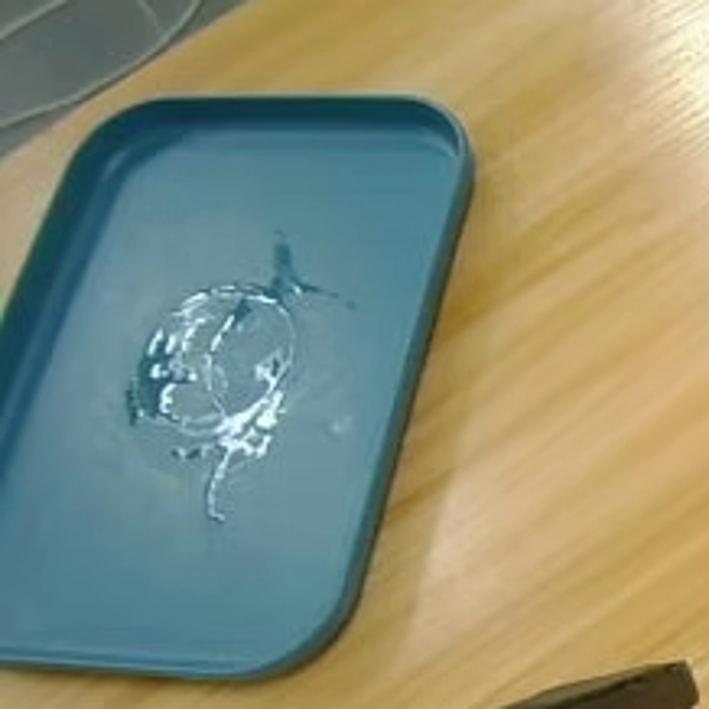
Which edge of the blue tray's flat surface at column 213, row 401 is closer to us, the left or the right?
Right

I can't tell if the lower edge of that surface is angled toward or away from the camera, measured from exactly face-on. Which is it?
Toward

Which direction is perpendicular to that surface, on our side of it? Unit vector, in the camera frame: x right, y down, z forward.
x=-0.53, y=-0.52, z=-0.67

